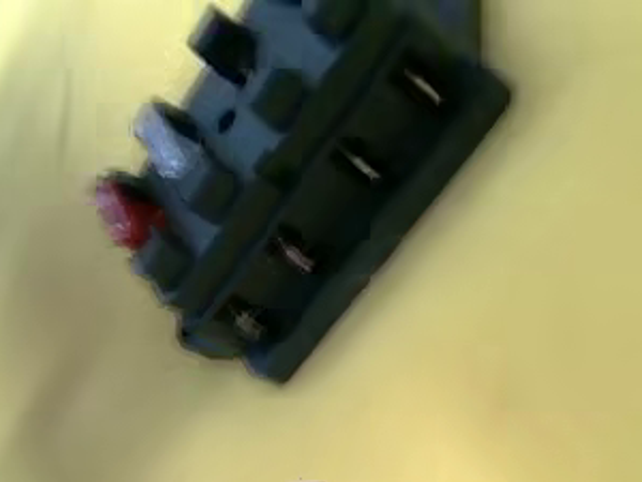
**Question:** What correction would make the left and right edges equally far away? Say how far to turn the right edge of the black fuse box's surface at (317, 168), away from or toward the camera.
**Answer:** Turn it toward the camera by 9 deg

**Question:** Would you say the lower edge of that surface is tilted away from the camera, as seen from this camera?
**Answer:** Yes

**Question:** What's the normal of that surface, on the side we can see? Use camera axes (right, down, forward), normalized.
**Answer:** [0.16, 0.34, -0.93]

